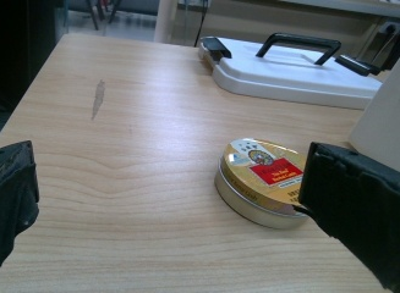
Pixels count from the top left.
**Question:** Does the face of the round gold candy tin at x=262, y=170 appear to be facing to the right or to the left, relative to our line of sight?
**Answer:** right

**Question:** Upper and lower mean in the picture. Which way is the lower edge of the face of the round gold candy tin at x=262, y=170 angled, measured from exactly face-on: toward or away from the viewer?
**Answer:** toward

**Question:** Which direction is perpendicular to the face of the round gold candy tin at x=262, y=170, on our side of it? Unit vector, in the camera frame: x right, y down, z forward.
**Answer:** (0.25, -0.80, -0.54)

